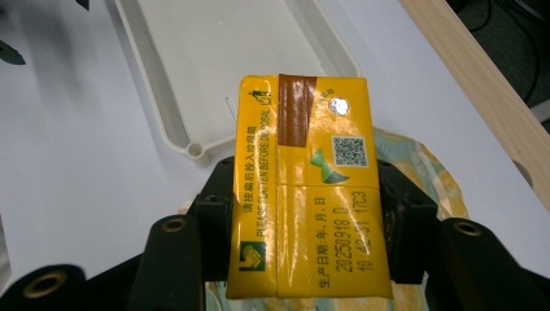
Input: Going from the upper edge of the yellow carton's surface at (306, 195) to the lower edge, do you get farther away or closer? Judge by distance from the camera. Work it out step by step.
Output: Normal (right, down, forward): [0.00, -0.31, -0.95]
Result: closer
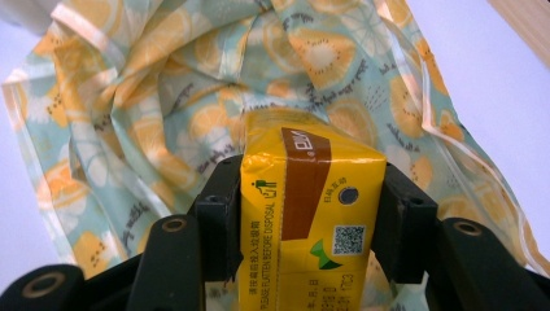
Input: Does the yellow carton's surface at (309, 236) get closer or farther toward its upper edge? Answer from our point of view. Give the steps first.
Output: Normal (right, down, forward): [0.08, 0.25, -0.96]
Result: closer
